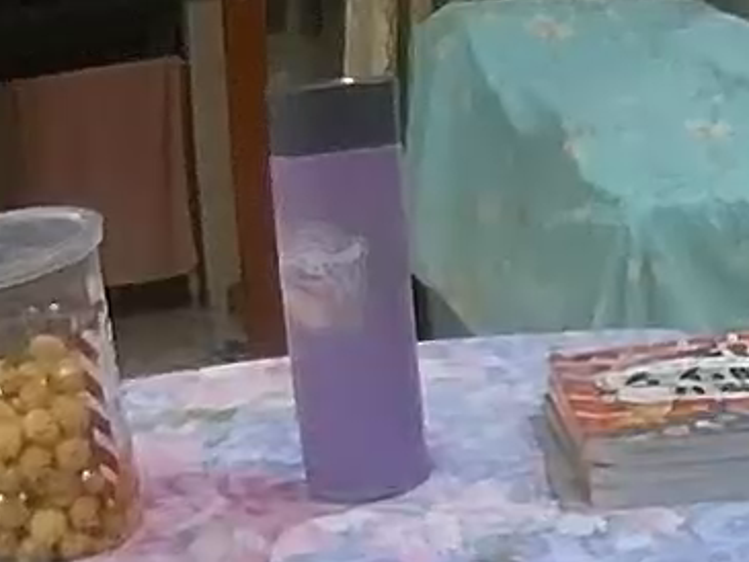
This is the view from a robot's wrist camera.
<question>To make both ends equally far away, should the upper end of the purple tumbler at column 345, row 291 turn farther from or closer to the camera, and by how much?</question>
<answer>Turn it 7 deg farther from the camera.</answer>
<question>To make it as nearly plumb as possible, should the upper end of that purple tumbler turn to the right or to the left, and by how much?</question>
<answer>Turn it 1 deg left.</answer>
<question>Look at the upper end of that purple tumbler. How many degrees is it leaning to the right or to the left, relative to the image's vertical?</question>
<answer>5 deg left.</answer>
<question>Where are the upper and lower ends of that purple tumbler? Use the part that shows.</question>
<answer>column 332, row 81 and column 367, row 501</answer>
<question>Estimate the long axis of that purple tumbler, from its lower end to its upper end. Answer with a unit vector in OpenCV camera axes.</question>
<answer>x=-0.09, y=-0.99, z=-0.12</answer>
